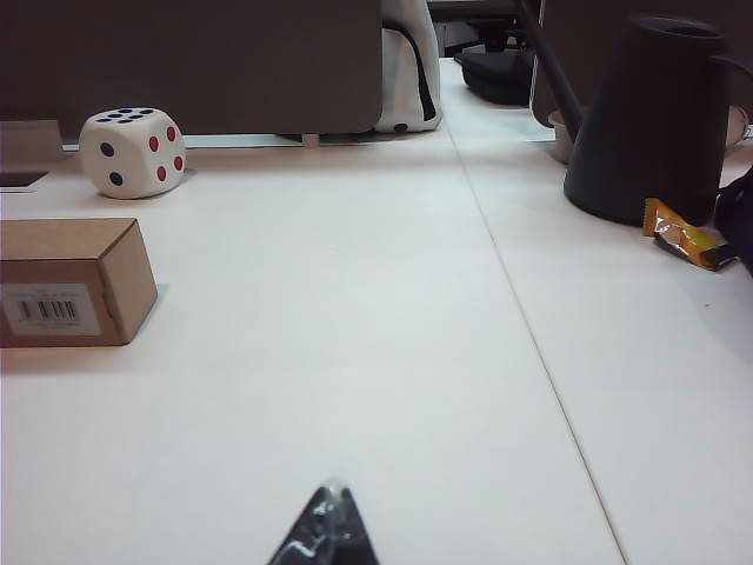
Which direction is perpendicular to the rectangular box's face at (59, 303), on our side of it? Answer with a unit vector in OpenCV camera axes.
x=0.00, y=0.48, z=-0.88
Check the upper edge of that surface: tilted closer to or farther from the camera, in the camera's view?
Closer.
